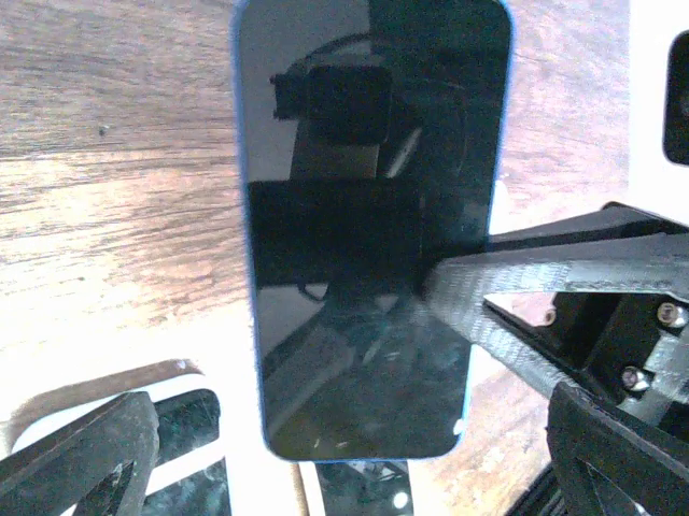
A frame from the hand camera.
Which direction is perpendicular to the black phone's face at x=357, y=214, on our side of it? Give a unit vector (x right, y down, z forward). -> (0.03, 0.36, -0.93)
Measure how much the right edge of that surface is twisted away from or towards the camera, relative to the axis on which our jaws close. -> 2 degrees away
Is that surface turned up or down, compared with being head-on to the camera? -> down
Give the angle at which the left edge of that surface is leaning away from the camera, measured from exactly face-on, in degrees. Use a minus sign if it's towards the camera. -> -4
